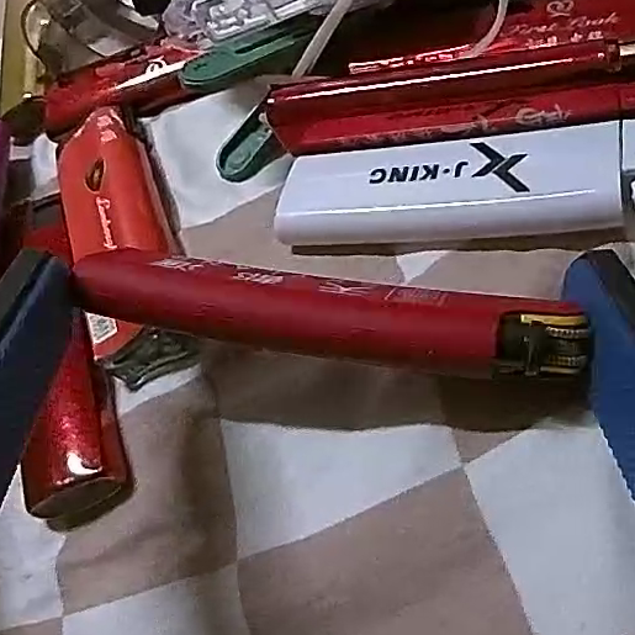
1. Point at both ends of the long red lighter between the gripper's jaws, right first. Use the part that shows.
(592, 346) and (69, 270)
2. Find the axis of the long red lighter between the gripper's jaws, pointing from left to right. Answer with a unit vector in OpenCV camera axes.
[0.97, 0.15, -0.19]
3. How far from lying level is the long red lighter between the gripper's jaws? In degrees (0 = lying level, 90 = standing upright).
17 deg
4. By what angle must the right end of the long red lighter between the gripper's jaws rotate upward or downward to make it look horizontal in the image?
turn it up by 8 deg
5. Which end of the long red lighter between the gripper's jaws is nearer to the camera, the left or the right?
right
